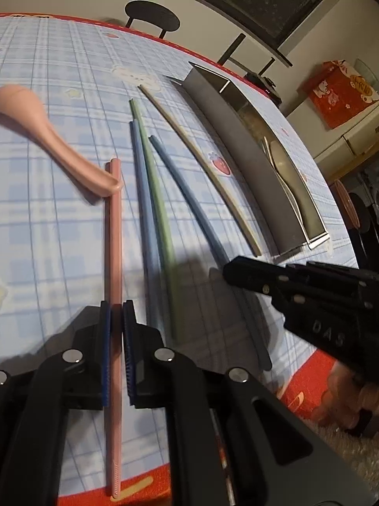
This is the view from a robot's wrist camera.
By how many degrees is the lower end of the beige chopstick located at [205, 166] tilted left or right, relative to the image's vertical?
right by 35 degrees
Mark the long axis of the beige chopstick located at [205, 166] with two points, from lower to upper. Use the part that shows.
[259, 255] and [139, 85]
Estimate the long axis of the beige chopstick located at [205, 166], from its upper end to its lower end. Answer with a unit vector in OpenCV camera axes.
x=0.49, y=0.87, z=-0.03
